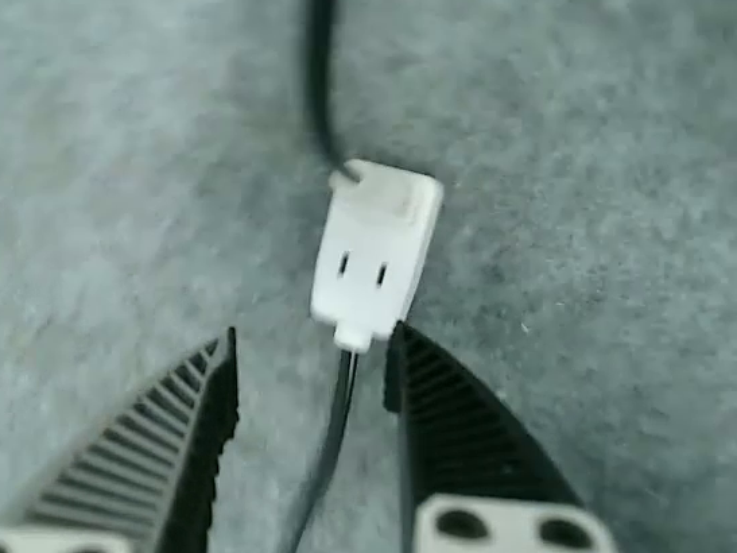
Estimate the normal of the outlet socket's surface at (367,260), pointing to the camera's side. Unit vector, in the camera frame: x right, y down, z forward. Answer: [-0.27, -0.02, -0.96]
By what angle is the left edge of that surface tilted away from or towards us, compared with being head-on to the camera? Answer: away from us by 16 deg
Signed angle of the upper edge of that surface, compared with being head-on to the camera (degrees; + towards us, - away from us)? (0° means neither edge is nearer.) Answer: -3
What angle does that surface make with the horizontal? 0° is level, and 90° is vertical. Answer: 1 deg
